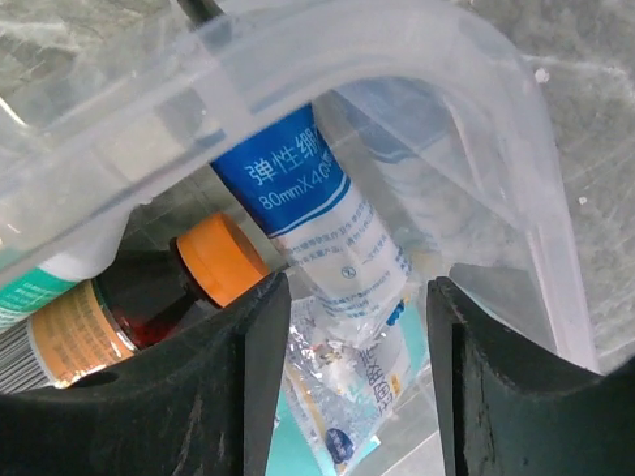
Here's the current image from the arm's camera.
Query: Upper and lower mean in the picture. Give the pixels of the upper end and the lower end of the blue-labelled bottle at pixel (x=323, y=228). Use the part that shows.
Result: (x=258, y=132) and (x=388, y=322)
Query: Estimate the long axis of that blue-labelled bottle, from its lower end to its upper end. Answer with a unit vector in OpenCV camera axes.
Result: x=-0.48, y=-0.69, z=-0.55
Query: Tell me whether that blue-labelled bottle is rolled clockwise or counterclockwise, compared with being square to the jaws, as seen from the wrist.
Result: counterclockwise
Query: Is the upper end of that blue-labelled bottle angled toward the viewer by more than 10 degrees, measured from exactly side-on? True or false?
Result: true
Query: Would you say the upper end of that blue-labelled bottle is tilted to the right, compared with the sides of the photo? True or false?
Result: false
